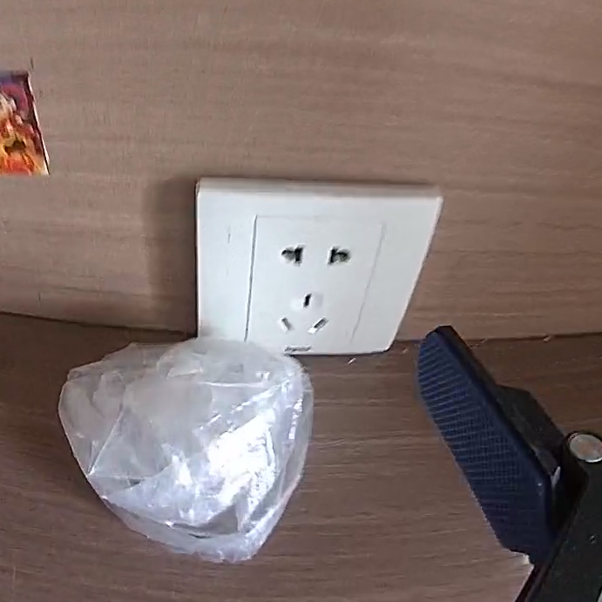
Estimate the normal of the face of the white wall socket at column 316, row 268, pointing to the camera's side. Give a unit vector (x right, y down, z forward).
(0.07, 0.71, -0.70)

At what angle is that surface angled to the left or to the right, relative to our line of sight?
Right by 7 degrees.

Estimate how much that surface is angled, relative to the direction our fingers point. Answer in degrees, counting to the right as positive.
-5

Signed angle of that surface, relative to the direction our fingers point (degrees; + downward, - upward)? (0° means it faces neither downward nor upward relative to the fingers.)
19

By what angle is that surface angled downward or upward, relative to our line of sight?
Down by 42 degrees.

